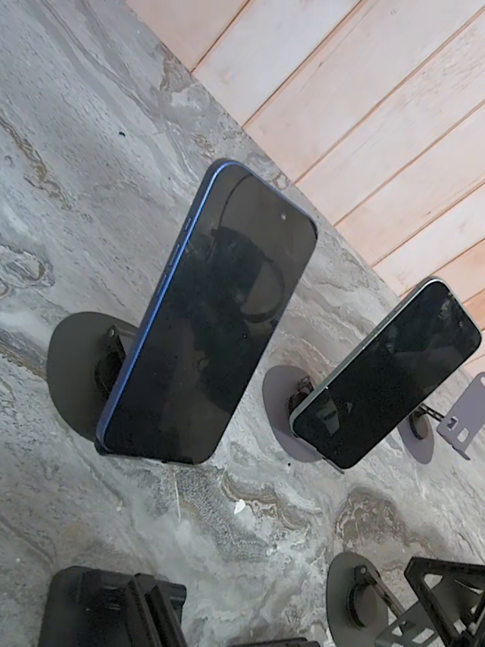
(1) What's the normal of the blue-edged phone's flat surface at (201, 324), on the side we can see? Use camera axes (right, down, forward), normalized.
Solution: (0.46, 0.37, -0.81)
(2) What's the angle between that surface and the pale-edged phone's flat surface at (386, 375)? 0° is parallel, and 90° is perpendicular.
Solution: 22°
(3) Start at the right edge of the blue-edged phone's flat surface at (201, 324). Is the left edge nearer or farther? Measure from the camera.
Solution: Nearer
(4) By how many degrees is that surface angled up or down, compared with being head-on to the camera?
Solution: Down by 24°
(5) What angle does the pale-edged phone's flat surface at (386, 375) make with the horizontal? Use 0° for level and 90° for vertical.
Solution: 63°
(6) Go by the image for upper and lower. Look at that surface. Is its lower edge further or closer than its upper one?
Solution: Further
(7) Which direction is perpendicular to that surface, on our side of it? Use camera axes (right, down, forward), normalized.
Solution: (0.10, 0.39, -0.91)
